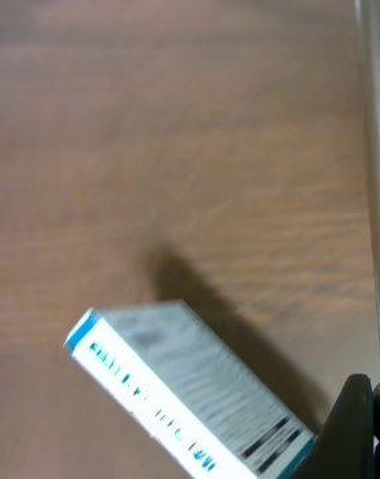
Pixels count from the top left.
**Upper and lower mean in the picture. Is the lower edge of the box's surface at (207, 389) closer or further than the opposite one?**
Closer

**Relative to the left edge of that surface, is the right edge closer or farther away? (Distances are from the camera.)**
Farther away

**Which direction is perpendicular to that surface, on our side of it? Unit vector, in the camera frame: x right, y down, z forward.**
x=0.60, y=-0.74, z=-0.29

